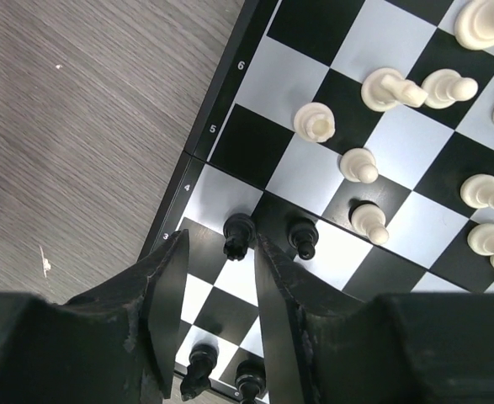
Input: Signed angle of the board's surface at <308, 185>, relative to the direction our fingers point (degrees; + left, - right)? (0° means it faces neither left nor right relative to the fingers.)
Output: 9
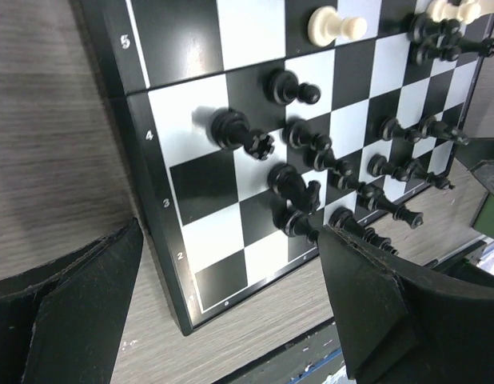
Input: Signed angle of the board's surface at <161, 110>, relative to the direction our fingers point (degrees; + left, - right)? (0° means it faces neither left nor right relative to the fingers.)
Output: -34
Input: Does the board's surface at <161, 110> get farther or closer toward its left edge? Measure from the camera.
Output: closer
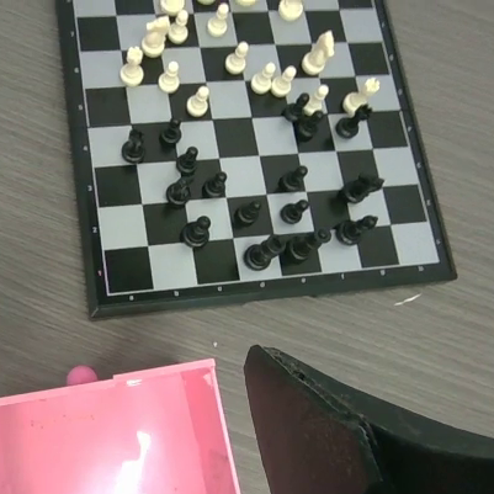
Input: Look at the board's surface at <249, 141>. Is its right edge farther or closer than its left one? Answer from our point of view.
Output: farther
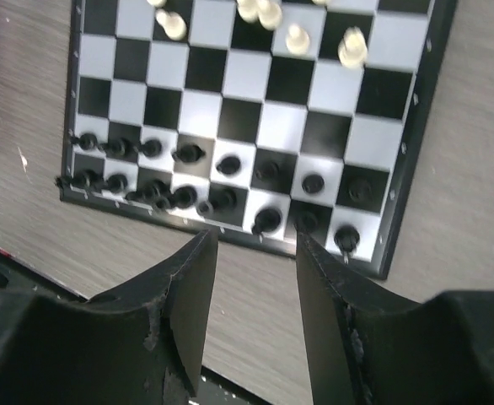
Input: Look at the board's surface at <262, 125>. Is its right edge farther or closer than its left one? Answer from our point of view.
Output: closer
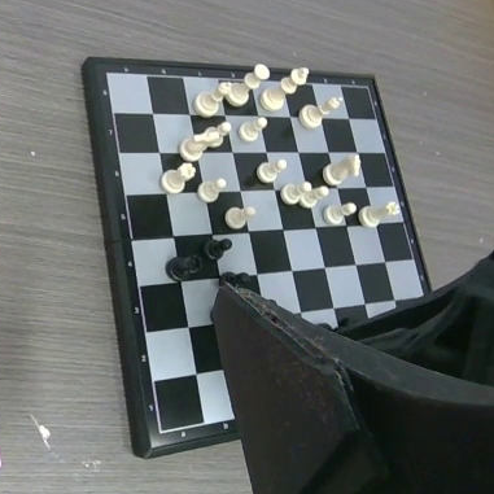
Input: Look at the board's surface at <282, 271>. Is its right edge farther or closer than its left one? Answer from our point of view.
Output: farther
